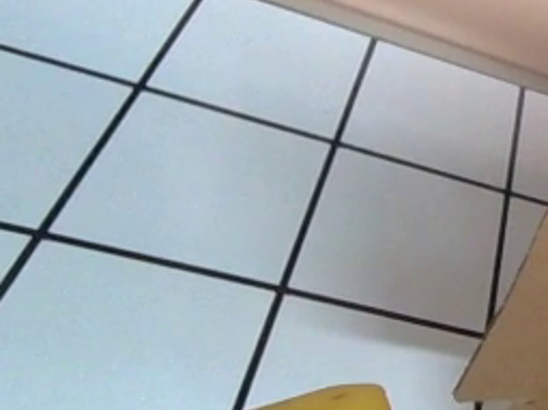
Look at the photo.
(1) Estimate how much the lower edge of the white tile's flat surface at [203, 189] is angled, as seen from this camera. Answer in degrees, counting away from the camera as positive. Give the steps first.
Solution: Normal (right, down, forward): [0.13, -0.62, -0.77]
Result: -39
